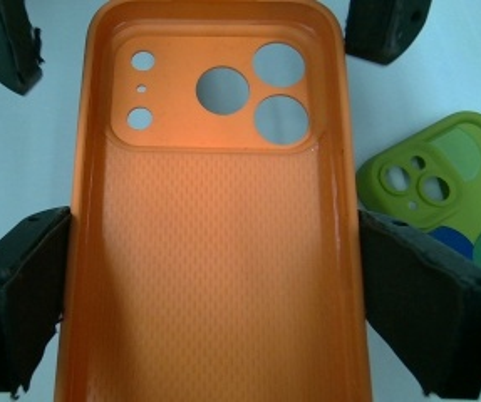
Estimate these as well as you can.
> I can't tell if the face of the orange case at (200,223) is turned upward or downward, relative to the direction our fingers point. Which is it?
upward
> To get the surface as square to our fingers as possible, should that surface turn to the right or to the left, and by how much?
turn it to the right by 1°
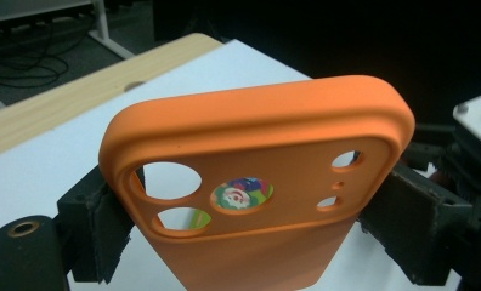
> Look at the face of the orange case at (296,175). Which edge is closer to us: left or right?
the left edge
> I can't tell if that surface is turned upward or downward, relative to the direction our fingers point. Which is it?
downward
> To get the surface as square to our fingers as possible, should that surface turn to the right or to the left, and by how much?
turn it to the left by 5°
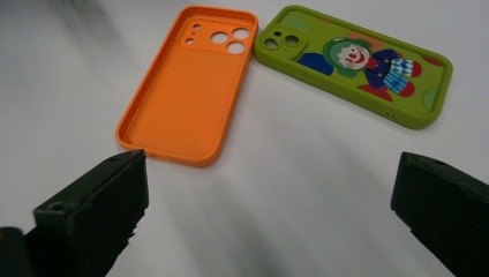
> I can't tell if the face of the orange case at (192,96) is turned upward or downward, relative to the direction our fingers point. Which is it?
upward
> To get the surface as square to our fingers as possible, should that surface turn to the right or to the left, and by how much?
turn it to the right by 3°
